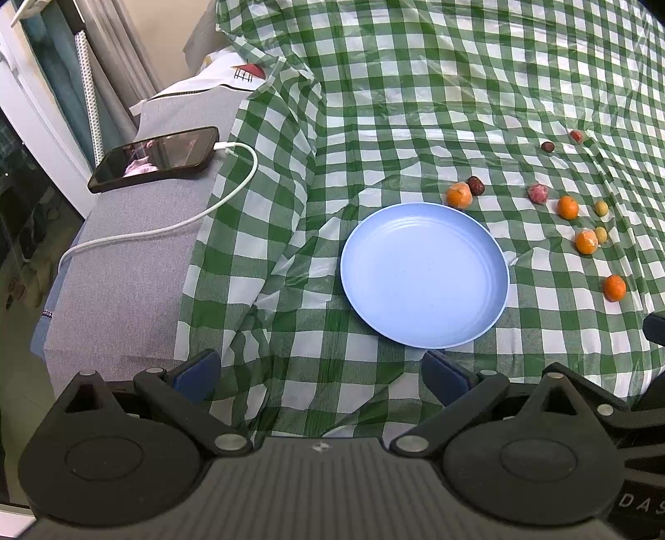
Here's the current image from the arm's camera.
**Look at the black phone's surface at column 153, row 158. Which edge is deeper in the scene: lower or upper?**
the upper edge

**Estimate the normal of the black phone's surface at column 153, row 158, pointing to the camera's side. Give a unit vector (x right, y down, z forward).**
[0.01, -0.52, -0.85]

